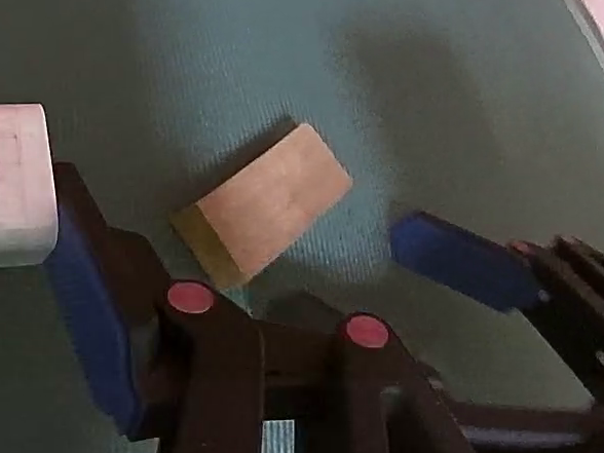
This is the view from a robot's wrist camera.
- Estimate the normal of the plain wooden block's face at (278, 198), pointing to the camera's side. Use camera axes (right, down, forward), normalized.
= x=0.61, y=-0.36, z=-0.71
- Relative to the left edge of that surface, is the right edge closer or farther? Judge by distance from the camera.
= farther
